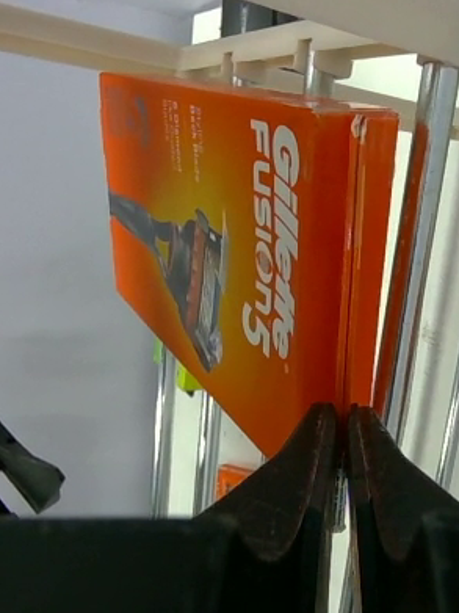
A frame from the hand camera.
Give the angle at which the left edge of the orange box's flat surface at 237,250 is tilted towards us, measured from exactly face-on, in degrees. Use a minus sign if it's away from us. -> -67
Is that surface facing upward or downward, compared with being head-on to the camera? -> down
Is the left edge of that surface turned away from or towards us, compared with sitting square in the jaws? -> away
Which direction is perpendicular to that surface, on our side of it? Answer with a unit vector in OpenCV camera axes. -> x=-0.91, y=0.19, z=-0.37
